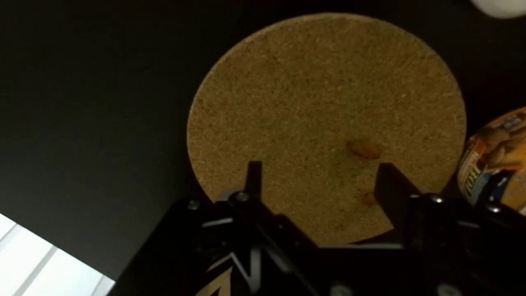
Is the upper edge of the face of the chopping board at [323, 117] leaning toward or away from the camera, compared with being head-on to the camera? toward
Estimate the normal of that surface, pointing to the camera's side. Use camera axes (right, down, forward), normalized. (-0.09, 0.56, -0.82)
